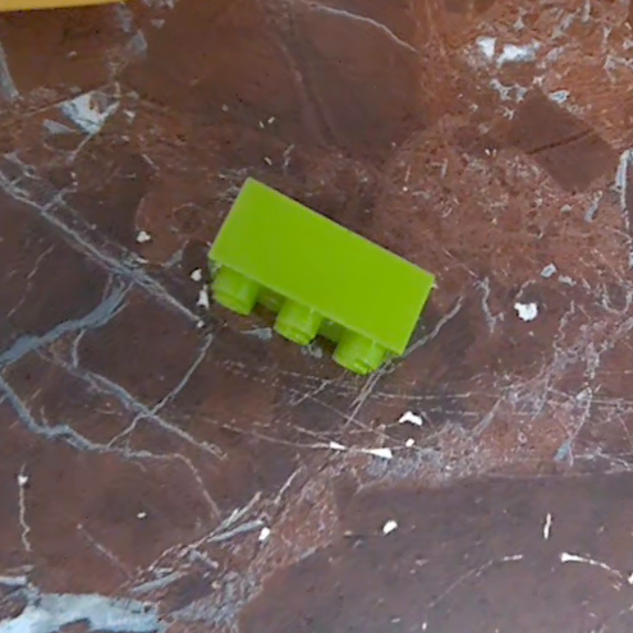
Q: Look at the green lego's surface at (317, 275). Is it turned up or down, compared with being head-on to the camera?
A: Up.
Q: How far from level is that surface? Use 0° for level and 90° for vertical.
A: 1 degree.
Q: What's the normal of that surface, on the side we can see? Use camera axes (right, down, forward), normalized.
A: (0.08, -0.11, -0.99)
